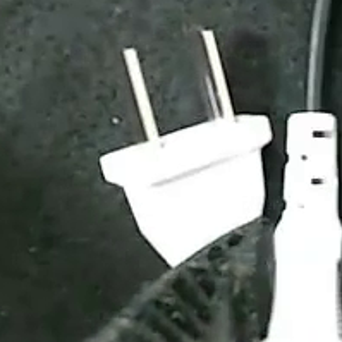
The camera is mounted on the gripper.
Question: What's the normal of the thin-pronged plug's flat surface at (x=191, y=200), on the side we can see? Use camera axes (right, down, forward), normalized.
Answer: (-0.04, 0.21, -0.98)

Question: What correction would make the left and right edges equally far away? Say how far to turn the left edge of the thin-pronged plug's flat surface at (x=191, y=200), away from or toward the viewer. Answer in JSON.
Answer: {"turn": "toward", "degrees": 1}

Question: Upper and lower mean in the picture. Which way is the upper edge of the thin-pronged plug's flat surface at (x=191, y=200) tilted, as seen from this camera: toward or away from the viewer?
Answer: toward

